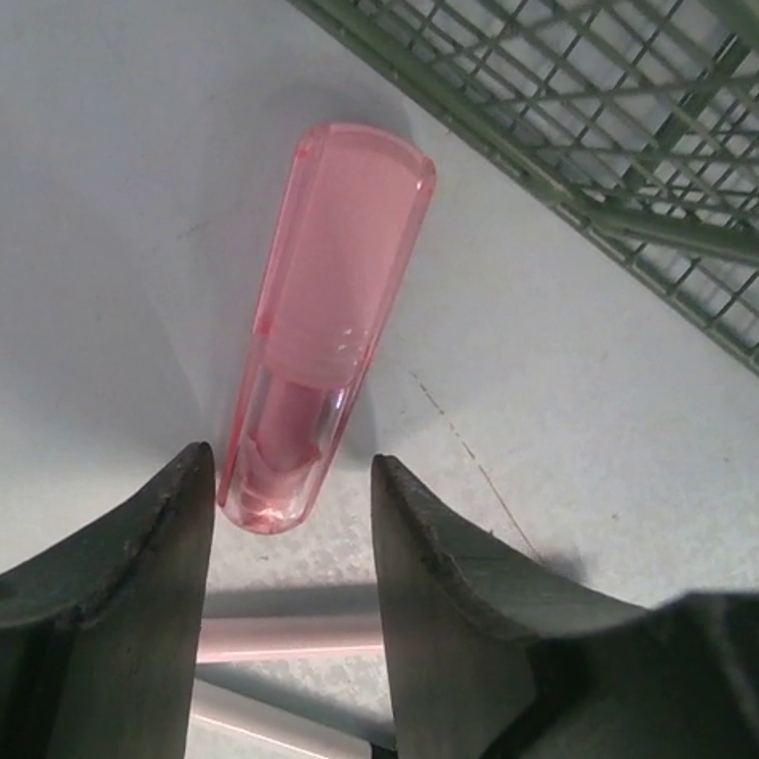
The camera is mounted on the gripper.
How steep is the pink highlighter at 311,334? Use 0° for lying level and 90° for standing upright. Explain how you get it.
Ends: lower 252,531; upper 372,127
Axis, upper to lower (right, down, forward): x=-0.31, y=0.89, z=0.34
Up: x=0.19, y=0.30, z=-0.93
Result: 6 degrees.

